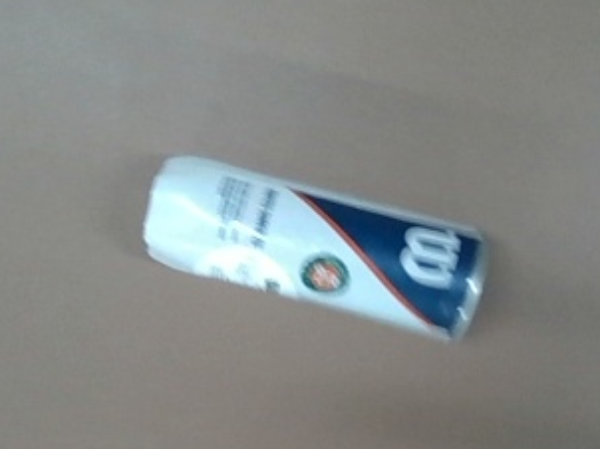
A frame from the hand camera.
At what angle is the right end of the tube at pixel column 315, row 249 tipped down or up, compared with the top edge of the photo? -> down by 15°
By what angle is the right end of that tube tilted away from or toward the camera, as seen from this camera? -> toward by 3°
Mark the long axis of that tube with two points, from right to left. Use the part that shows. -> column 482, row 294 and column 145, row 204
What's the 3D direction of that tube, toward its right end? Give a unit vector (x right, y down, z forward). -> (0.96, 0.25, -0.08)
